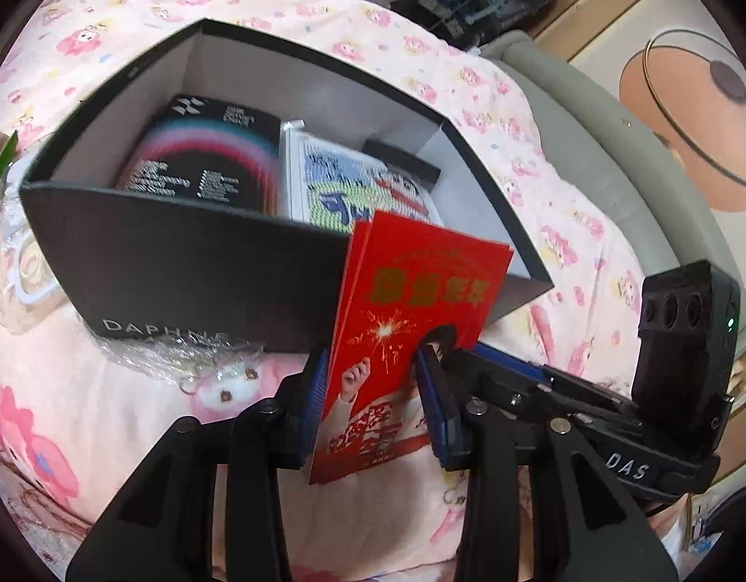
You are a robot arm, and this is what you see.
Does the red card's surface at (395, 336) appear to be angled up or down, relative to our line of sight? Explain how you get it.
Normal (right, down, forward): [0.52, 0.36, -0.77]
Result: Down.

